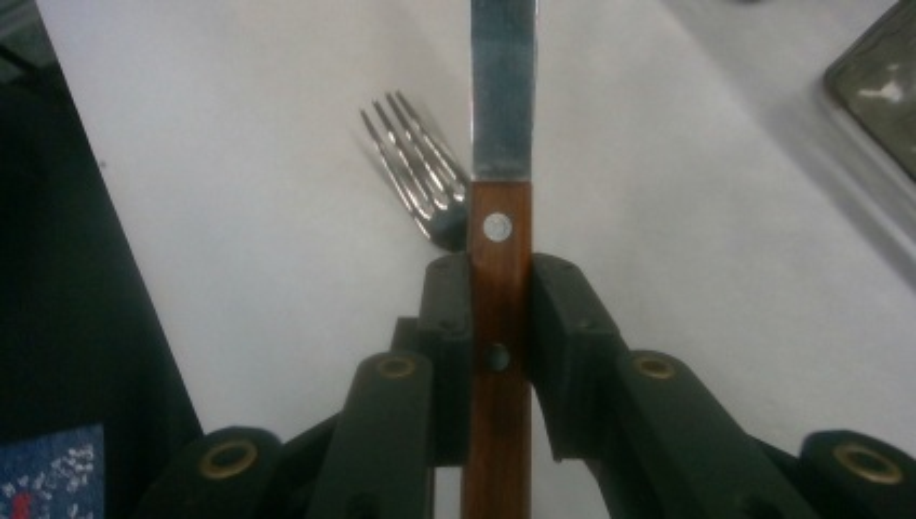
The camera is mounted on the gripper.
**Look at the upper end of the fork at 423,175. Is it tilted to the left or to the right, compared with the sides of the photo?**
to the left

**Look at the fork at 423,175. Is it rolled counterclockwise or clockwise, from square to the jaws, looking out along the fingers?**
counterclockwise

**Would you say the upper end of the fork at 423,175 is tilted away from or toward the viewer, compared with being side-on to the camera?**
away from the viewer

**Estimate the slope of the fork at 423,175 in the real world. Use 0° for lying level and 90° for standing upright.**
2°

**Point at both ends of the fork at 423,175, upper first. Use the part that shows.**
386,94 and 458,252

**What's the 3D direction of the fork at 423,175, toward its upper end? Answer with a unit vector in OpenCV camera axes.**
x=-0.39, y=-0.87, z=0.29

